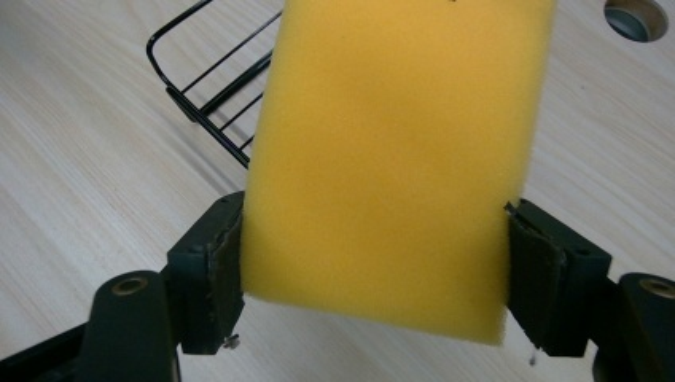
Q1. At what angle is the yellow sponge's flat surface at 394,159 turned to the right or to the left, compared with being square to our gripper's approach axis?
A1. 1° left

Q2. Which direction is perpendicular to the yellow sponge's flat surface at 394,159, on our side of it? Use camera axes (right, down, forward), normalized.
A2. [-0.01, -0.03, -1.00]

